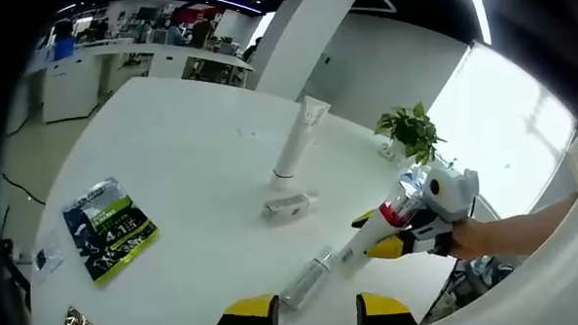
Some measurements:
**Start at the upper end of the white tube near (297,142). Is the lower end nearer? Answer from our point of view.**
no

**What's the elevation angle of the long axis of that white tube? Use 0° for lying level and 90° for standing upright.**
89 deg

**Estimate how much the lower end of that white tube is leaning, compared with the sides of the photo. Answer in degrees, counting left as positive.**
25

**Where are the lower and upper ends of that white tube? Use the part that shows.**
(277,186) and (318,99)

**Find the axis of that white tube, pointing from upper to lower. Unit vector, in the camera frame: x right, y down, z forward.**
(-0.36, 0.83, 0.43)

